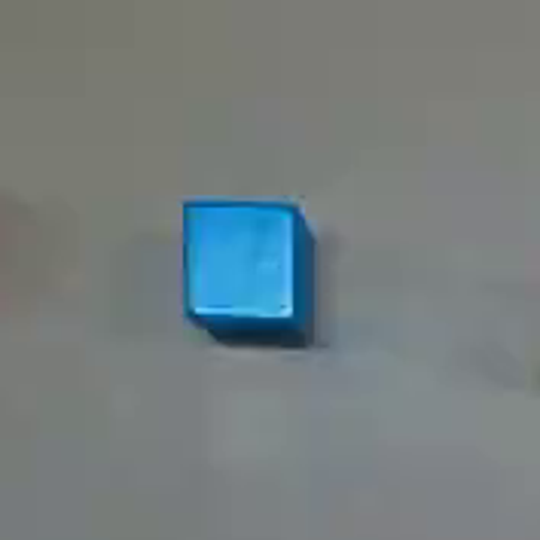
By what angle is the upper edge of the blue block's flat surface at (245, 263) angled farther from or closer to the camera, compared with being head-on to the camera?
11 degrees farther from the camera
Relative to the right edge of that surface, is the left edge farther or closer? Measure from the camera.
Farther
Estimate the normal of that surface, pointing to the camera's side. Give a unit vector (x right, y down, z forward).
x=-0.21, y=-0.19, z=-0.96
